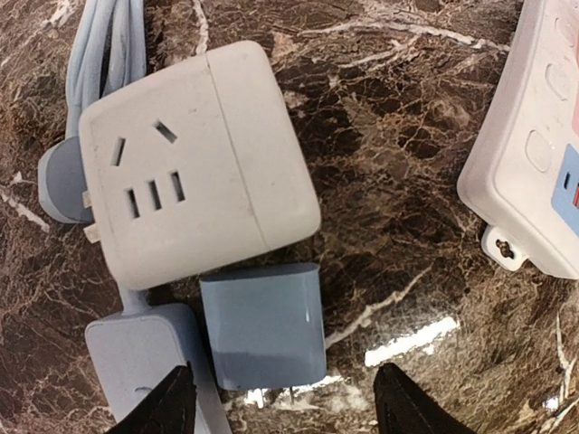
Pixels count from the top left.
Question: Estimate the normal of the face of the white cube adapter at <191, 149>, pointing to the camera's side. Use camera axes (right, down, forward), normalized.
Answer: [0.01, 0.00, -1.00]

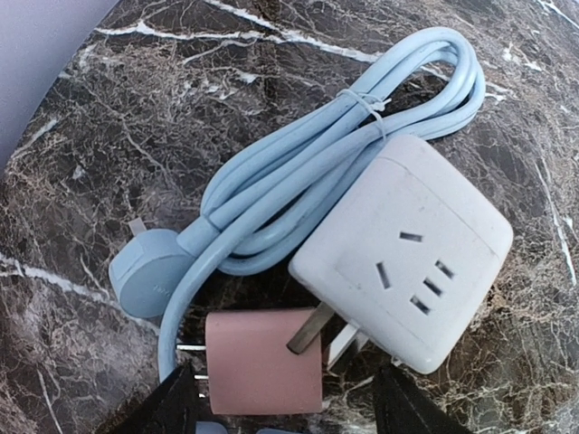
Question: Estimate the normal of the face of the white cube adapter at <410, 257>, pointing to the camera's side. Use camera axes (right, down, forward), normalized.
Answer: [0.02, -0.18, -0.98]

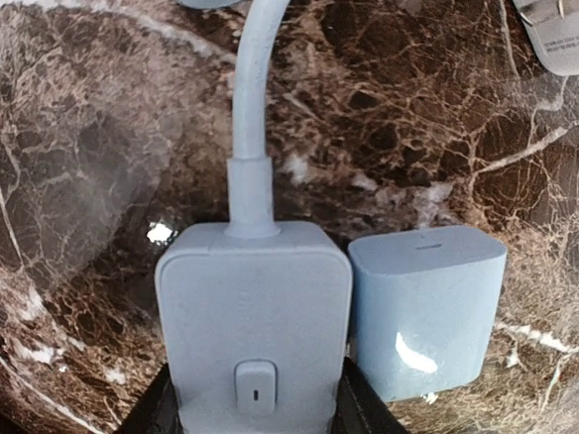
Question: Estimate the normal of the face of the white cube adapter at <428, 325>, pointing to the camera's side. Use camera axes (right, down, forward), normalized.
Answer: [0.06, 0.23, -0.97]

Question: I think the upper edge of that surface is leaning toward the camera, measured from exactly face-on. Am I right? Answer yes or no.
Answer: Yes

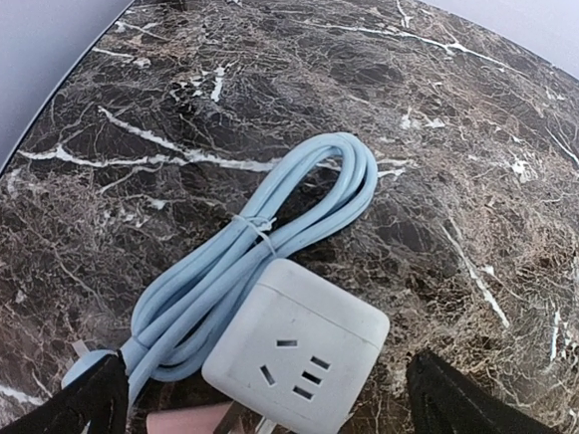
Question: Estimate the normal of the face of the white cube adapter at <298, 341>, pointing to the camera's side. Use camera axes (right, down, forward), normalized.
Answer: [0.13, -0.41, -0.91]

